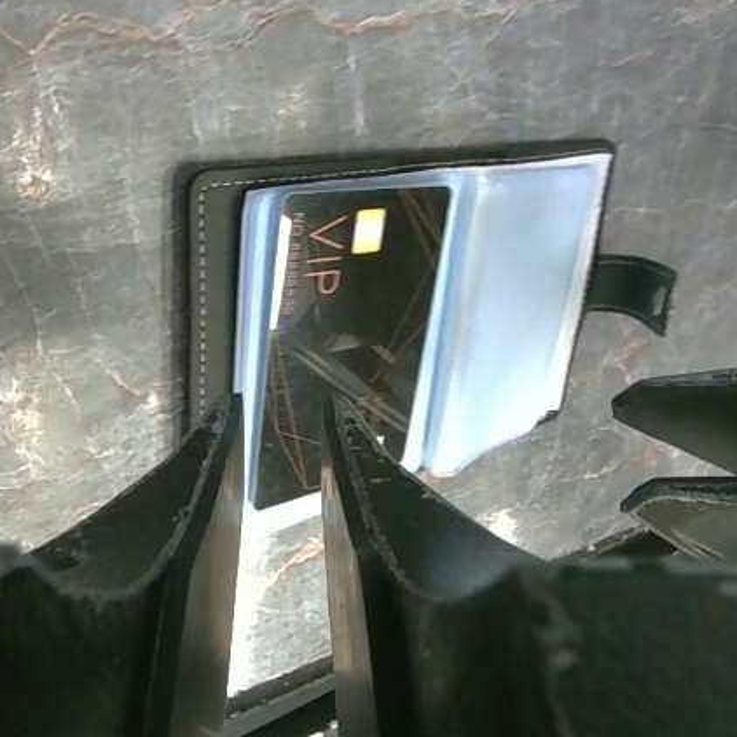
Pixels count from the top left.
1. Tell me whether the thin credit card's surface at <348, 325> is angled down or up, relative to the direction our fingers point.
up
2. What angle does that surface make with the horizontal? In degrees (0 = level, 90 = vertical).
0 degrees
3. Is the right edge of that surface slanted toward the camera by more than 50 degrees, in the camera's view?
no
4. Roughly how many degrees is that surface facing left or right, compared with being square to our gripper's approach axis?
right by 37 degrees
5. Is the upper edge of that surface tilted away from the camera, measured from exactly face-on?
no
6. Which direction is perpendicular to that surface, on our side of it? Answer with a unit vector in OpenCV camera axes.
(0.63, 0.39, -0.67)
